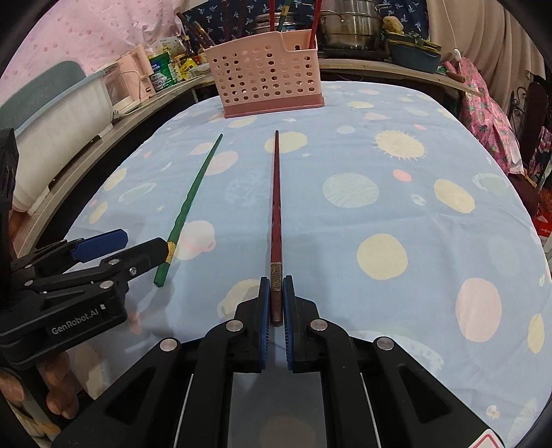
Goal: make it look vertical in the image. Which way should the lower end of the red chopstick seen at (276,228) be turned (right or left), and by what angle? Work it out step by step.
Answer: Ends: lower (276,326); upper (276,130)
Result: 0 deg.
